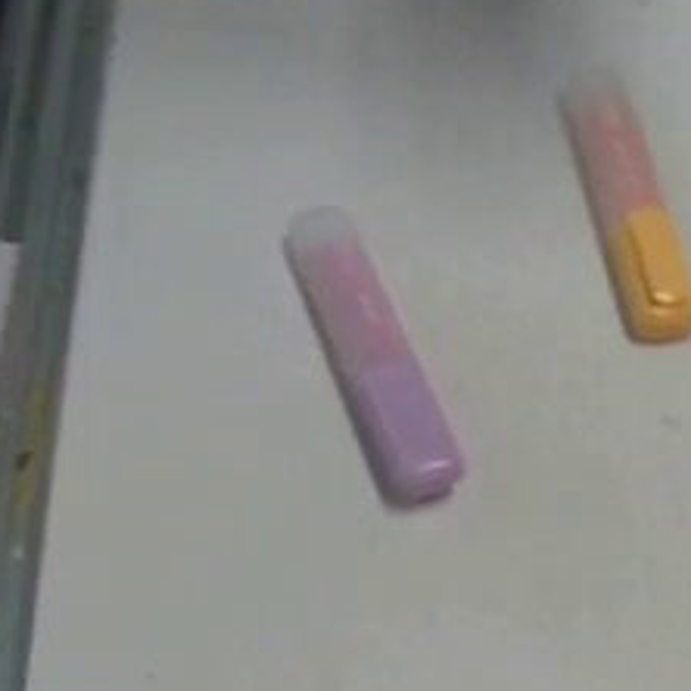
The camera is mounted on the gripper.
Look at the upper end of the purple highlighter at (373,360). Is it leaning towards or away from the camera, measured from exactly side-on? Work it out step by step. Ends: upper (307,209); lower (434,501)
Axis, lower to upper (right, down, forward): (-0.31, -0.71, 0.63)
Result: Away.
